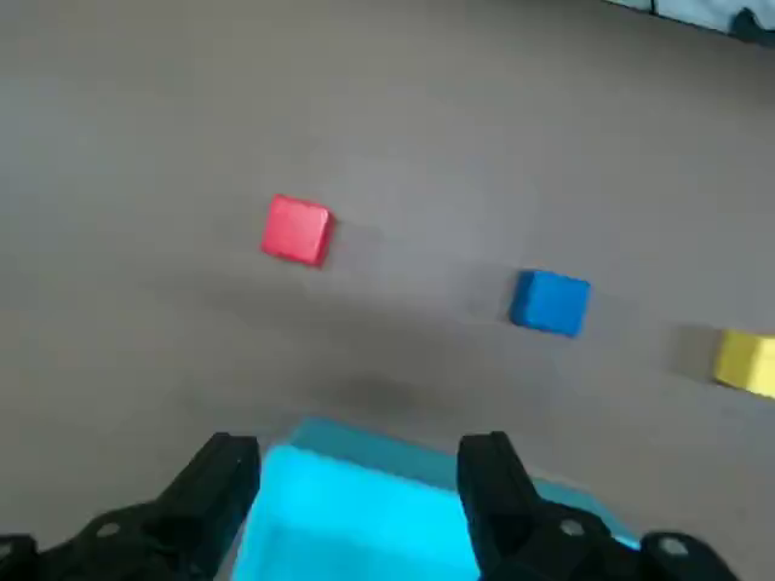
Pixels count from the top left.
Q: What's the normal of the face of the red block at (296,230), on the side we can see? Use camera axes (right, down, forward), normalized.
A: [-0.01, 0.05, -1.00]
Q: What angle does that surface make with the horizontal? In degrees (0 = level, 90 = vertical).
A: 1 degree
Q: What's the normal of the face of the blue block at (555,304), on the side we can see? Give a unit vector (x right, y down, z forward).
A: [0.00, 0.03, -1.00]
